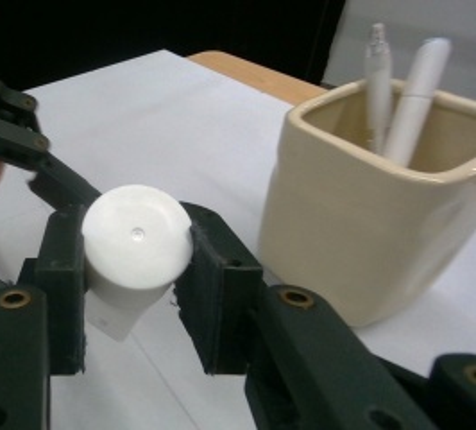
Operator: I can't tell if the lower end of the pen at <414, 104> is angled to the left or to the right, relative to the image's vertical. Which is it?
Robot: Left
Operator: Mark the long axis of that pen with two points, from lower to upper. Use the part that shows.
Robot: <392, 163> and <439, 38>
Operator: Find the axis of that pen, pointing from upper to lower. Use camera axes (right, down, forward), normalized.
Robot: (-0.25, 0.96, 0.14)
